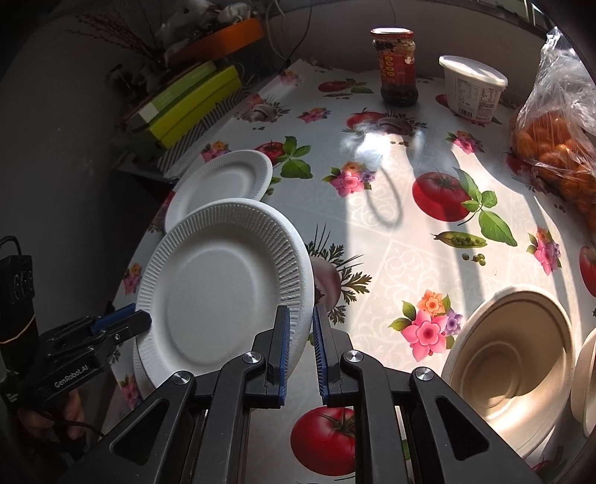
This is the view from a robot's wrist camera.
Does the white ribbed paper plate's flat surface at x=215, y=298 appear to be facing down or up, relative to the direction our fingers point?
up
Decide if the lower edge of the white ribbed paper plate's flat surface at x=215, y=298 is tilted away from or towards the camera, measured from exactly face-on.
towards the camera
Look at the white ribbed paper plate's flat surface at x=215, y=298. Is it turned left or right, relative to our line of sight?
left
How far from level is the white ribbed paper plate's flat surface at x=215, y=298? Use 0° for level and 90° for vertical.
4 degrees
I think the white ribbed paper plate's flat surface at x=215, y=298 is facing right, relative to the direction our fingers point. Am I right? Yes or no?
no
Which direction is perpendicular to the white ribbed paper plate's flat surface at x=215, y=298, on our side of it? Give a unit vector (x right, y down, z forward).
(-0.33, -0.43, -0.84)
